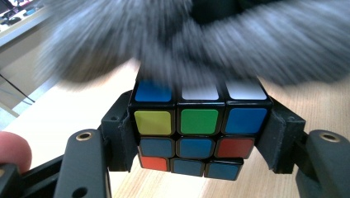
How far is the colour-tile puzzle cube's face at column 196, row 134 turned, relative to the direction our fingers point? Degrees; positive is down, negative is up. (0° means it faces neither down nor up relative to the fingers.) 14
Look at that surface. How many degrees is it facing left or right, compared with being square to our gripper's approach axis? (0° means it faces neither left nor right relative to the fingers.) left by 2°
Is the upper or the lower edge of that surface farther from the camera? lower
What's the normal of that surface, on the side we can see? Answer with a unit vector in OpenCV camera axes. (-0.03, 0.52, -0.86)
